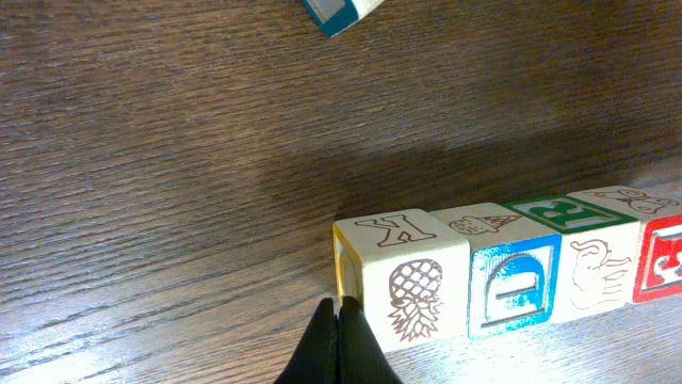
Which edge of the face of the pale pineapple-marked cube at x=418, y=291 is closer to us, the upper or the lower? Upper.
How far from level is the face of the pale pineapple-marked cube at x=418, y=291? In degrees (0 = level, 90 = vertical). 2 degrees.
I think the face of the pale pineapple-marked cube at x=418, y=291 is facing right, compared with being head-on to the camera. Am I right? Yes.
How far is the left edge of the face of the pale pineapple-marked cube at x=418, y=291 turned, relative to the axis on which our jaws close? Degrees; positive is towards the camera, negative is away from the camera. 12
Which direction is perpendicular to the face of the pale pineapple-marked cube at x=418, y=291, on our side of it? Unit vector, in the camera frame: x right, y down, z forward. (0.20, 0.26, -0.94)
